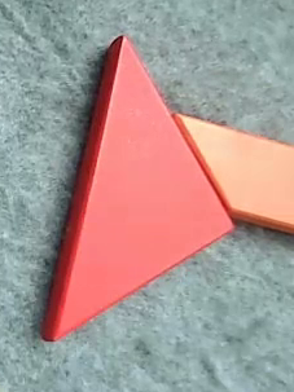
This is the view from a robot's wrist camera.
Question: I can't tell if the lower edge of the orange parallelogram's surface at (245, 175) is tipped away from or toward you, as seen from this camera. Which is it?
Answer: Toward

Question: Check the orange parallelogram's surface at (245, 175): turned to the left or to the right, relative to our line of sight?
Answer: Right

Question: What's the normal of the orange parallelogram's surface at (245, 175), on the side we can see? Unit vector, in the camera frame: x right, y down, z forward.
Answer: x=0.52, y=-0.16, z=-0.84

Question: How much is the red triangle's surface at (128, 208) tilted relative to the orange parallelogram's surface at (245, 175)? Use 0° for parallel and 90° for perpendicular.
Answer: 1 degree

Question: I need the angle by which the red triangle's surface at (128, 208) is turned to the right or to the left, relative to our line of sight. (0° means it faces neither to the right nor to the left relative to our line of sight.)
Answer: 30 degrees right

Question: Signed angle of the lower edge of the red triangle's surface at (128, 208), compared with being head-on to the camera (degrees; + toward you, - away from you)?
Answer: 9

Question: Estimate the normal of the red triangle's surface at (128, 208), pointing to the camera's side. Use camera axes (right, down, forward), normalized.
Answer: x=0.52, y=-0.15, z=-0.84

